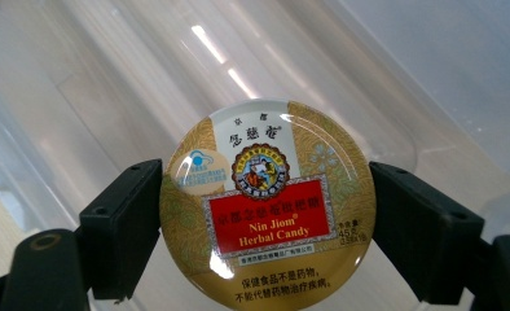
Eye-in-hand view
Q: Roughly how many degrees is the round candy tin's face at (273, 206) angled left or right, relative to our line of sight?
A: right by 6°
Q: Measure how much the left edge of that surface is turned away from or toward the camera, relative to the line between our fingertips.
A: away from the camera by 2°
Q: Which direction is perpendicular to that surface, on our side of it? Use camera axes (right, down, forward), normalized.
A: x=0.05, y=-0.04, z=-1.00
